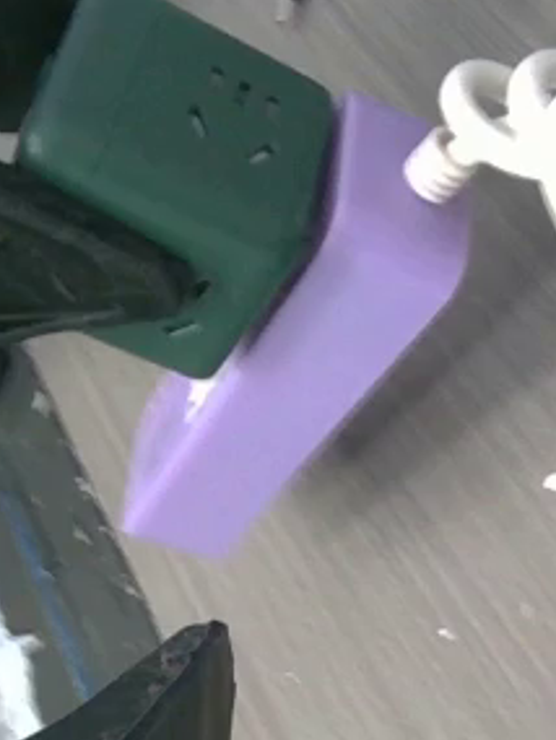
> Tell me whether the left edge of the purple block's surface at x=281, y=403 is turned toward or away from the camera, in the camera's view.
Away.
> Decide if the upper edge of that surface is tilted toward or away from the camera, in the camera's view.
Toward.
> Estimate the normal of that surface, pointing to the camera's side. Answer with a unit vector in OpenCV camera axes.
(-0.12, 0.76, -0.64)
